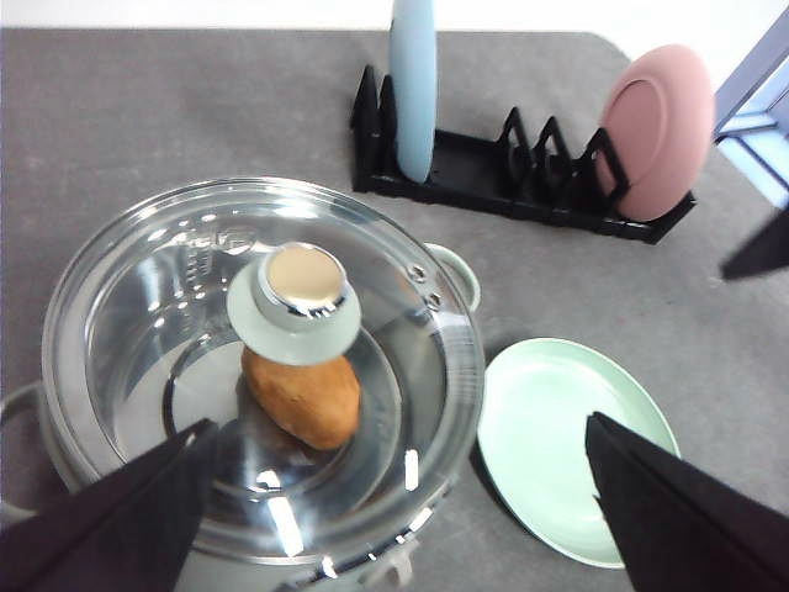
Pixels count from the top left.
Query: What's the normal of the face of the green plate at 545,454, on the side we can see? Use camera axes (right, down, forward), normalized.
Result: (0.29, -0.58, -0.76)
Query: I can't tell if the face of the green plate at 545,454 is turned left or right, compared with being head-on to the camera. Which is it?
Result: right
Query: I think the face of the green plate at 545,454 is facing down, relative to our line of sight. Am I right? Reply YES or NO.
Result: NO
